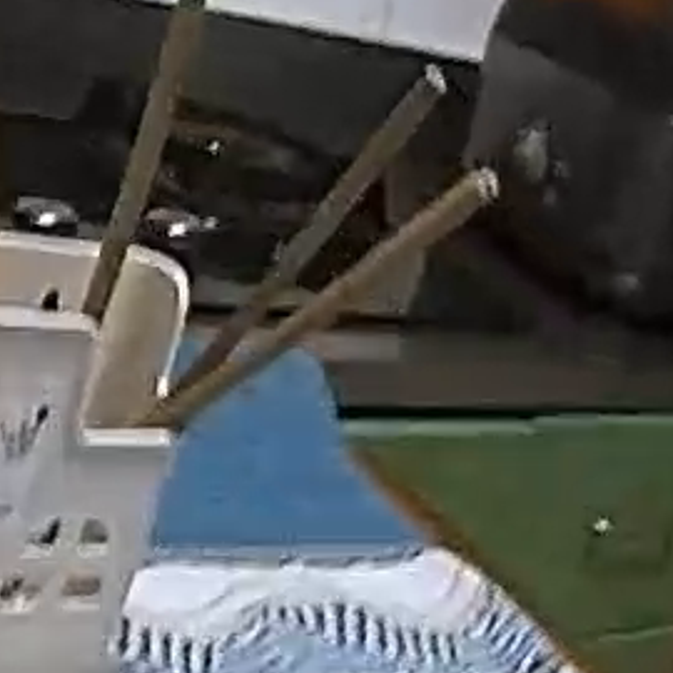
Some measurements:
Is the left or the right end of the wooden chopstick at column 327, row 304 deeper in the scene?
Left.
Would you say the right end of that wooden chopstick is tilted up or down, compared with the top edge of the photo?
Up.
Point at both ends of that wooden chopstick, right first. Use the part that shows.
column 494, row 175 and column 156, row 428
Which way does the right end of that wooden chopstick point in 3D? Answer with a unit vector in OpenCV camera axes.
[0.79, -0.54, -0.31]
